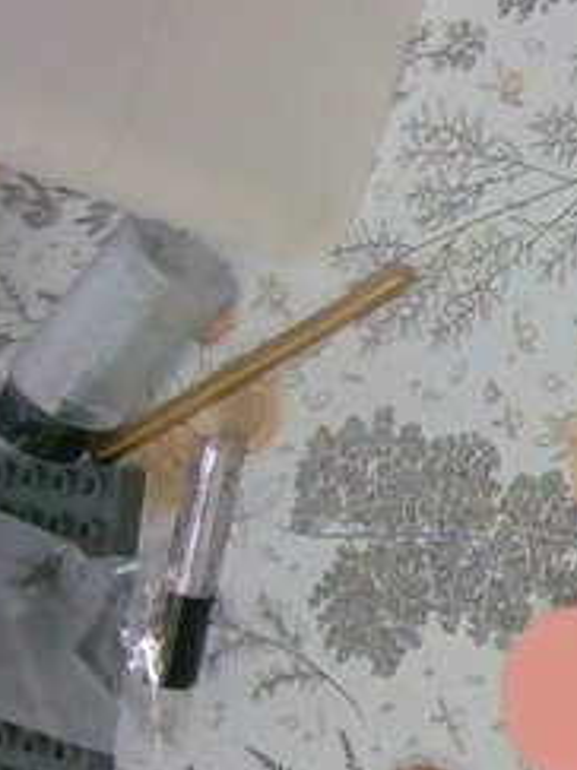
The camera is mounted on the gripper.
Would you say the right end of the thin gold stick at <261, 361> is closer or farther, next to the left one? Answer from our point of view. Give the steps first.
Ends: right <413, 270>; left <96, 458>
Axis, left to right (right, down, forward): [0.64, -0.45, -0.62]
Result: closer
